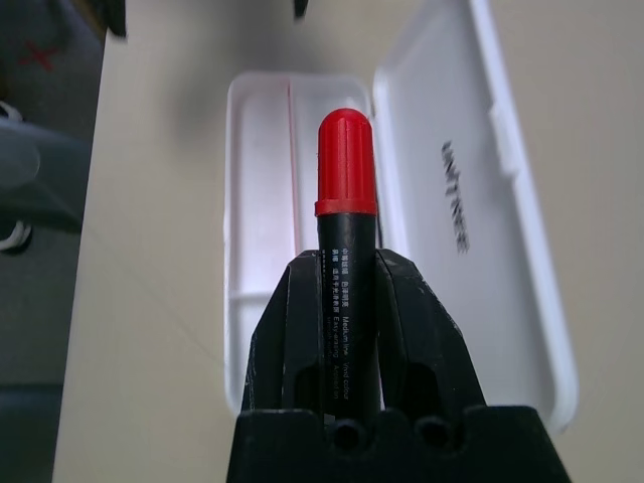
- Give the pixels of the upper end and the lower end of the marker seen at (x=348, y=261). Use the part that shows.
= (x=349, y=108) and (x=347, y=418)
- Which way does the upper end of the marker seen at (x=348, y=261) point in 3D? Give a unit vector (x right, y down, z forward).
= [0.02, -0.99, 0.17]
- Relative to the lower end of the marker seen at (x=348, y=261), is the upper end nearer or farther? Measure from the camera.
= farther
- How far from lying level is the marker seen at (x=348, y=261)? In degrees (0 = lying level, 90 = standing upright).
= 8 deg
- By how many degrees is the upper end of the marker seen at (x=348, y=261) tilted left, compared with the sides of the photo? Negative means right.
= 0
